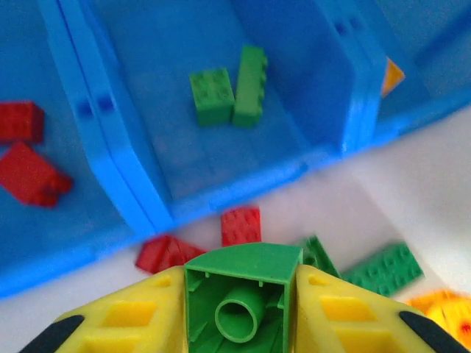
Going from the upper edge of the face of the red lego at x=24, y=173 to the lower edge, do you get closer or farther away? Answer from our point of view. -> closer
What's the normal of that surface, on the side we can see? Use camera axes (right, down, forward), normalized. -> x=0.11, y=-0.17, z=-0.98
